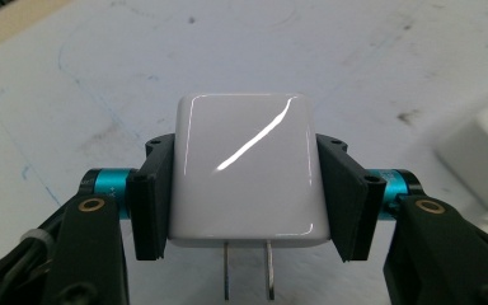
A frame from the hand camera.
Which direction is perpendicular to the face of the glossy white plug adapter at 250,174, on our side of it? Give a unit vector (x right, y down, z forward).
[0.02, -0.36, -0.93]

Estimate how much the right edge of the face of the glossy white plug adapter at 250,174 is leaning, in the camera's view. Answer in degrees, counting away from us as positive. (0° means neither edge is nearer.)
3

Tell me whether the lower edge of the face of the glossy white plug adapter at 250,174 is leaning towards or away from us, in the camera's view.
Towards.

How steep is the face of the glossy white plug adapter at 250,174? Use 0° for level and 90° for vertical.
4 degrees.

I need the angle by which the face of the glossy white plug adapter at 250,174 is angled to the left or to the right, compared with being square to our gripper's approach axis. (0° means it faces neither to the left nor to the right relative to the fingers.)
Left by 4 degrees.

